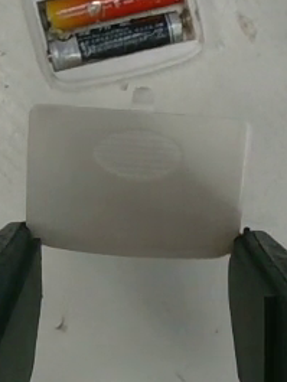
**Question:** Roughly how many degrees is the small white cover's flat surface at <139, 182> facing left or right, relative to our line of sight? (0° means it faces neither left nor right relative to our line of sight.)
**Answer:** 1° right

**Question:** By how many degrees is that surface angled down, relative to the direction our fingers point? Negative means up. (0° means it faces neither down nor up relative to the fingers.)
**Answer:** -29

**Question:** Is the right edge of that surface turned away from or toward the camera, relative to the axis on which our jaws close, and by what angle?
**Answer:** 2° away

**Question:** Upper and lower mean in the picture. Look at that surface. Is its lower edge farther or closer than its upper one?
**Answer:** Farther

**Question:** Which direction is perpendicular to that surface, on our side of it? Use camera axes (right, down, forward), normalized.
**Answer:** x=0.03, y=0.40, z=-0.92

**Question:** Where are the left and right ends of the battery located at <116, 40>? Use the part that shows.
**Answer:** <48, 57> and <184, 23>

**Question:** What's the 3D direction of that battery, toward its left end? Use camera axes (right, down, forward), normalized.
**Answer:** x=-0.97, y=0.25, z=-0.04

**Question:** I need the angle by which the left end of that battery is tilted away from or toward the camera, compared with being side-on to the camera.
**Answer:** 4° toward

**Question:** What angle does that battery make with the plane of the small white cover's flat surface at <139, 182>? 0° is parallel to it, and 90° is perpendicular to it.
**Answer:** 7°

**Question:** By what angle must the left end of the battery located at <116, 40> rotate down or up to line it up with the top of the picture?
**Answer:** Turn it 14° up

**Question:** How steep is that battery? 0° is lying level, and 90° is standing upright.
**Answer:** 2°

